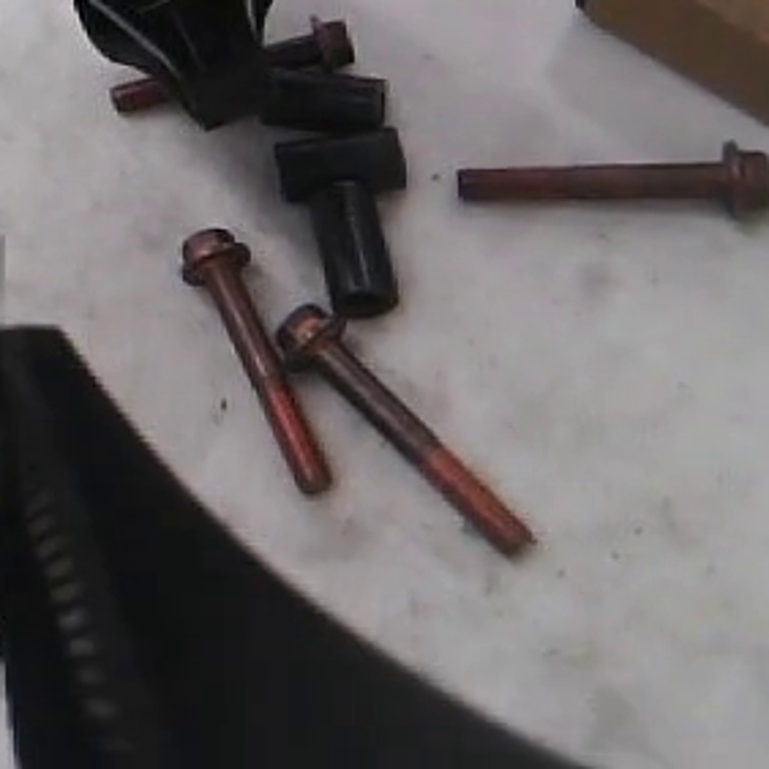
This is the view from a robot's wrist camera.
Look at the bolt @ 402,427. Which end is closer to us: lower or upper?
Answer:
Lower
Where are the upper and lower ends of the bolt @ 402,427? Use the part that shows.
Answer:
291,316 and 524,549
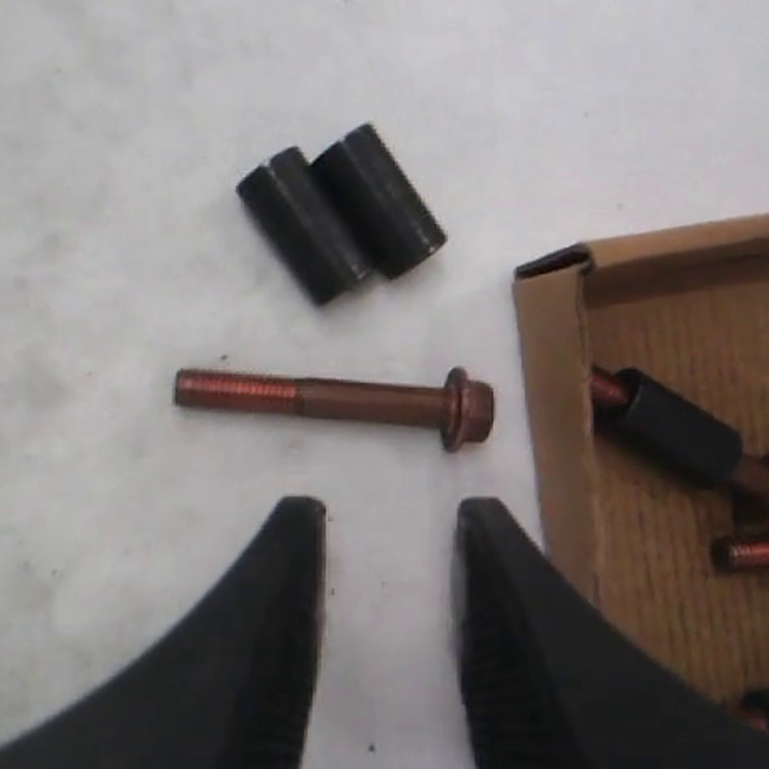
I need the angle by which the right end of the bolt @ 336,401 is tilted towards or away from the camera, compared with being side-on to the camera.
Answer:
Away by 8°
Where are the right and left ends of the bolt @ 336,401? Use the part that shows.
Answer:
493,414 and 174,387
